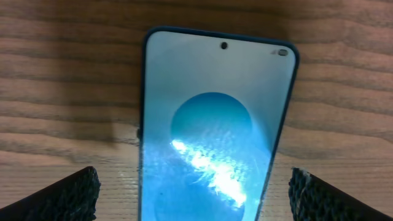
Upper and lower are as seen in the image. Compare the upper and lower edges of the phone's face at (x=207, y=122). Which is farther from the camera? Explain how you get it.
Normal (right, down, forward): (0.01, 0.29, -0.96)
Result: The lower edge

